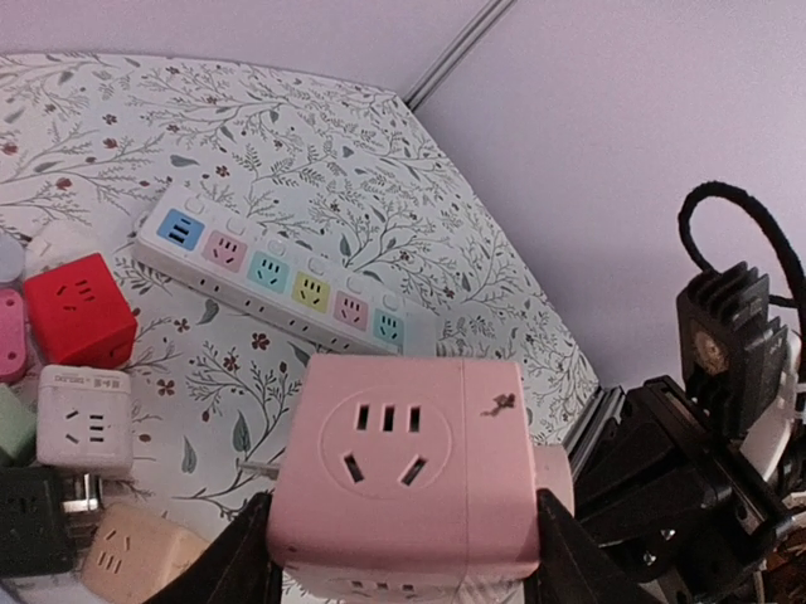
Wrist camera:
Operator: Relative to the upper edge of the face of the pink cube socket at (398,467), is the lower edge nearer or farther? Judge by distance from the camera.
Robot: nearer
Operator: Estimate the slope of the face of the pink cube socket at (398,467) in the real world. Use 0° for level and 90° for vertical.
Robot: 37°
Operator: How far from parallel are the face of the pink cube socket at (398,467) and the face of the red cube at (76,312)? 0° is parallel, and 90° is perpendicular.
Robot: 37°
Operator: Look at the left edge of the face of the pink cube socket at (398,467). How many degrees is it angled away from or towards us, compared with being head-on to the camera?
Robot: away from us by 1°
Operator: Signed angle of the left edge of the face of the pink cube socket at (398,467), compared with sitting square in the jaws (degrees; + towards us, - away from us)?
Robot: 0
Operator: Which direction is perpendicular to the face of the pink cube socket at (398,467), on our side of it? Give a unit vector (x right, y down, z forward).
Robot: [0.00, -0.68, -0.73]
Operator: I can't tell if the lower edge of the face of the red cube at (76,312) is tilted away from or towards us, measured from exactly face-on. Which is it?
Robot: towards us
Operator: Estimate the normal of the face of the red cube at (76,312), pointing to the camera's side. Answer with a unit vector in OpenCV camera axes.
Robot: [0.60, -0.50, -0.62]
